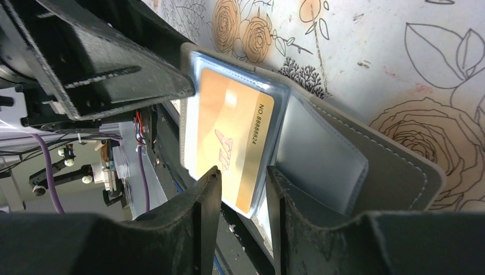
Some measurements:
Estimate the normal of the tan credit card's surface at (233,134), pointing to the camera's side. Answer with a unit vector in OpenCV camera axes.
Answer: [-0.65, 0.29, -0.70]
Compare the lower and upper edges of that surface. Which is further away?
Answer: the lower edge
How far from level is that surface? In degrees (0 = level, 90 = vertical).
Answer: 17°
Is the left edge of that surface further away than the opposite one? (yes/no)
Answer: yes
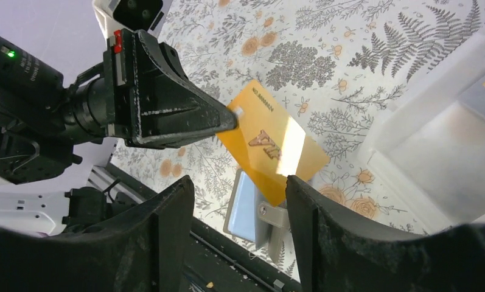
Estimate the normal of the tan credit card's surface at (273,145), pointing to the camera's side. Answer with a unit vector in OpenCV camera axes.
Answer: [-0.42, -0.09, -0.90]
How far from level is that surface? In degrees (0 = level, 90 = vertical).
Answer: 17°
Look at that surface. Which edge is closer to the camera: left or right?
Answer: the right edge
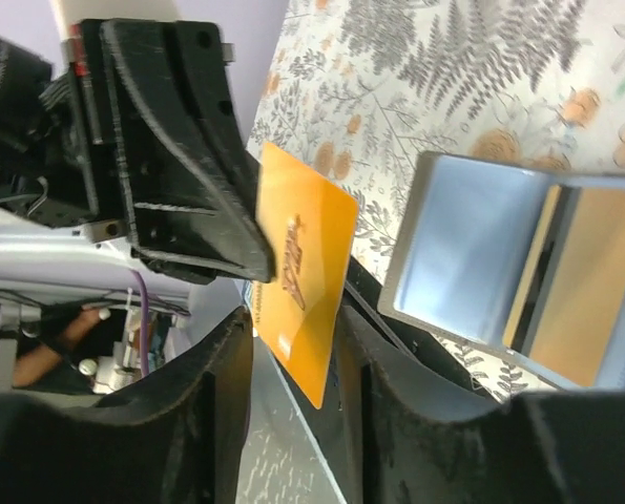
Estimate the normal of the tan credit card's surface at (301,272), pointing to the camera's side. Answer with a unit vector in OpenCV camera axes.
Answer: [-0.79, 0.17, -0.59]
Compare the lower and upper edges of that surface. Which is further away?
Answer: the lower edge
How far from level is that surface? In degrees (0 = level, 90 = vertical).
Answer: 21°
